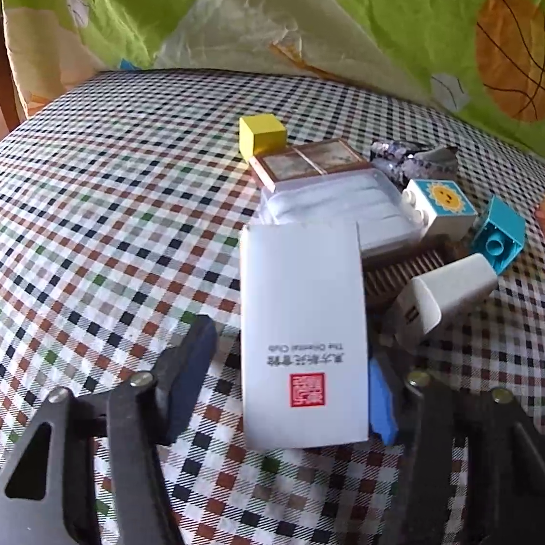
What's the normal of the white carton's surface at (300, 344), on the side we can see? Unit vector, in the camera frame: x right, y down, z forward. [0.01, -0.21, -0.98]
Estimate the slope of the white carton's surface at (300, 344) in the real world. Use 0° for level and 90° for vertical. 22°.
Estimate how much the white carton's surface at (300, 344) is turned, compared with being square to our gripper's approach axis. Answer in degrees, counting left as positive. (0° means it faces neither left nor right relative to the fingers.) -1
